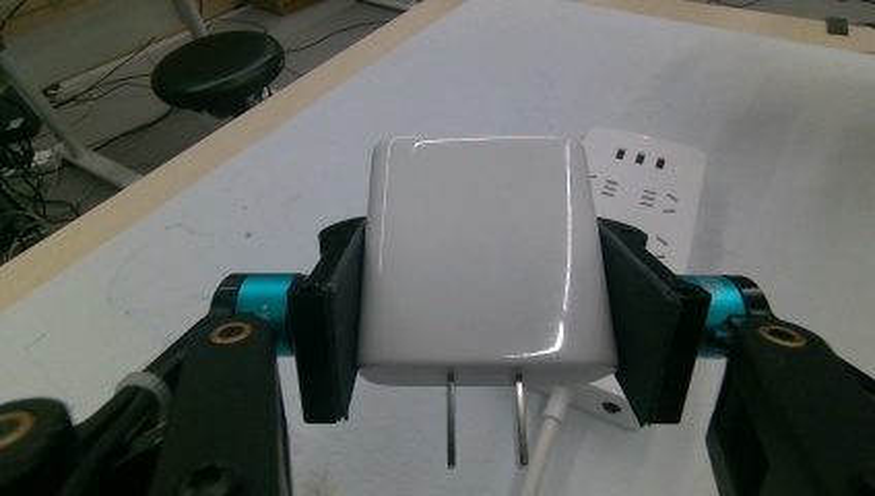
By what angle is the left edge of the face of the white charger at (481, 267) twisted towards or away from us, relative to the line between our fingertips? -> Away by 3°.
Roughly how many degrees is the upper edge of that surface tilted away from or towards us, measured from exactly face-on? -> Away by 21°.
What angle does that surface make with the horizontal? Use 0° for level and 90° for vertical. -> 18°.
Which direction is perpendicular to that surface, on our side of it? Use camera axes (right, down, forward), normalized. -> x=-0.05, y=-0.40, z=-0.92
